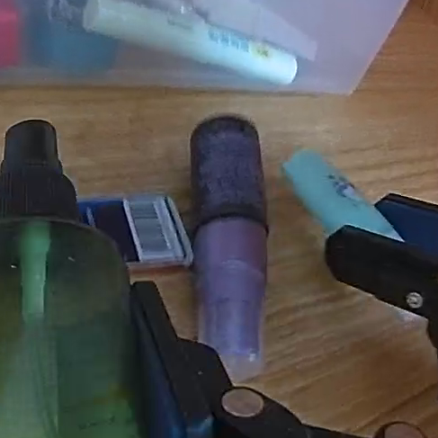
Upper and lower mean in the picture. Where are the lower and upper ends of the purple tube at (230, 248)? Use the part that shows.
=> (229, 379) and (223, 116)
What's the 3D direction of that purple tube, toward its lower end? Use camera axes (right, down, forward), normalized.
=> (0.03, 0.86, -0.51)
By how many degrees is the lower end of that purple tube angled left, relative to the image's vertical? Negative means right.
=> -1
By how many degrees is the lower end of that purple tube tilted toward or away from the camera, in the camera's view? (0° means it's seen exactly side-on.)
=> Toward the camera by 29 degrees.
